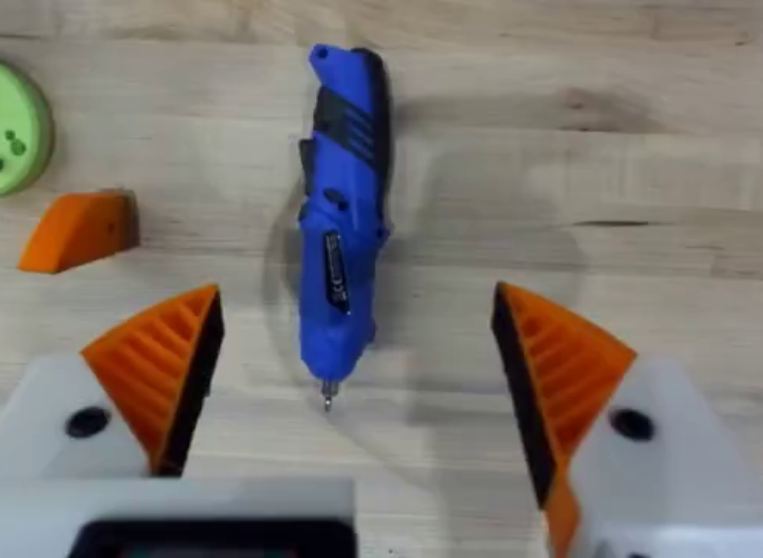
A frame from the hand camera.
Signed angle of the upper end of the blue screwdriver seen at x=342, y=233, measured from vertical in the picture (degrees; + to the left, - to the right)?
-4
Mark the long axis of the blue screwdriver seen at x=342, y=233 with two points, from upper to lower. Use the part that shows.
x=356, y=47 and x=330, y=411
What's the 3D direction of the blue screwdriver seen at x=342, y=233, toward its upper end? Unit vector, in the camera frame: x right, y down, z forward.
x=0.08, y=-0.99, z=-0.12
